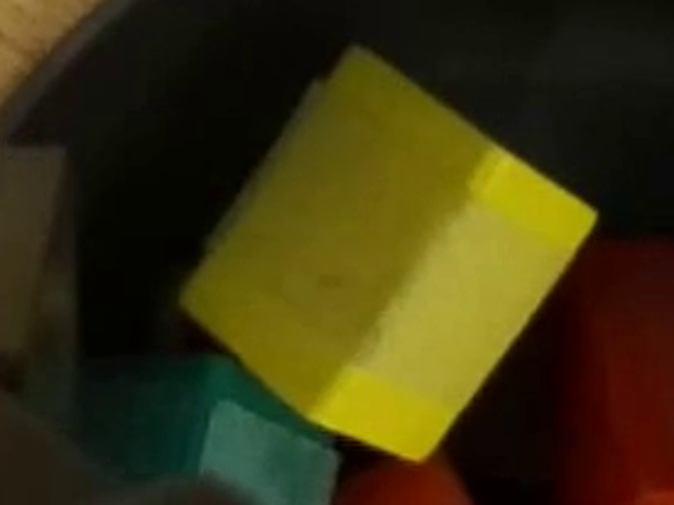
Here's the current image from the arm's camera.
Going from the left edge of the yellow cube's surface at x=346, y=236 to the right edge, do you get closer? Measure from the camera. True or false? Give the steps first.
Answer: Normal (right, down, forward): (-0.43, -0.09, -0.90)
Result: True.
